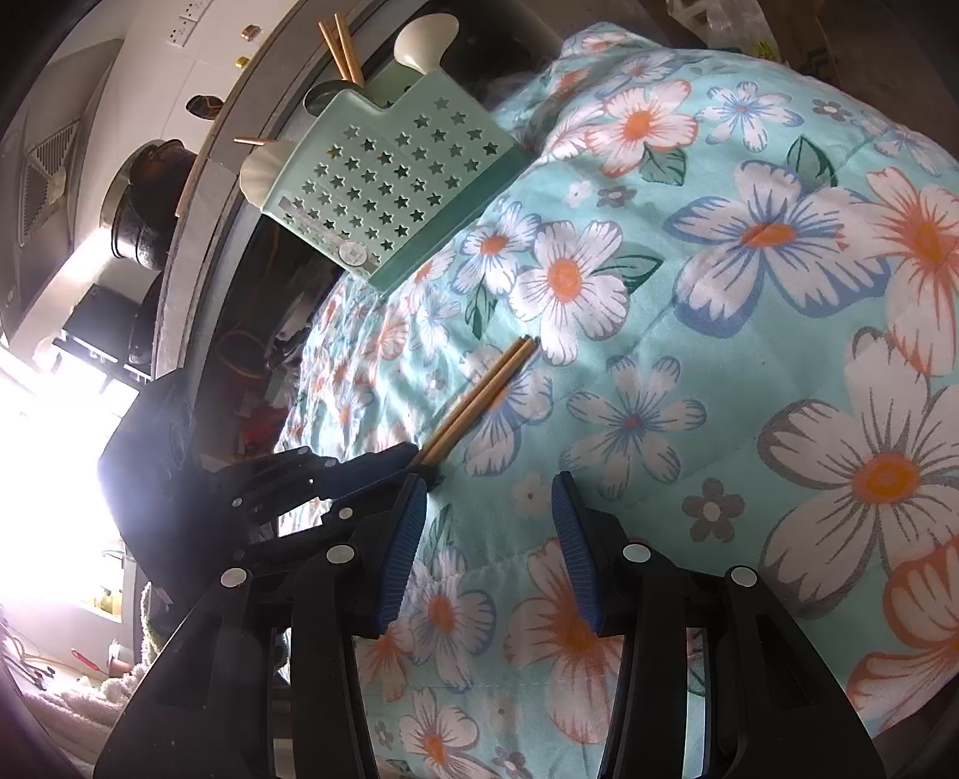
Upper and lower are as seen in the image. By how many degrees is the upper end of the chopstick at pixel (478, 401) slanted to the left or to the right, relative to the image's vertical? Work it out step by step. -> Ends: upper (532, 336); lower (424, 466)
Result: right by 40°
